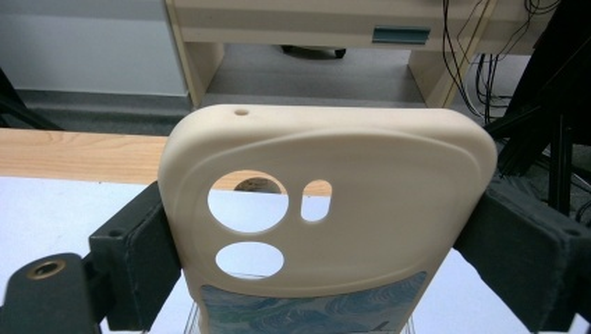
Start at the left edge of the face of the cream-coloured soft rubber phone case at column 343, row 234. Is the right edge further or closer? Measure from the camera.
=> Further
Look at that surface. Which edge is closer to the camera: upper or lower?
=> Upper
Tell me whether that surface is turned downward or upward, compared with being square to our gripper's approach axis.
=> Down
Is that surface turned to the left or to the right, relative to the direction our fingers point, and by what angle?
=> Right by 5°
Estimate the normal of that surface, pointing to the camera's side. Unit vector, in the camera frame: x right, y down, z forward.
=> x=0.08, y=0.50, z=-0.86
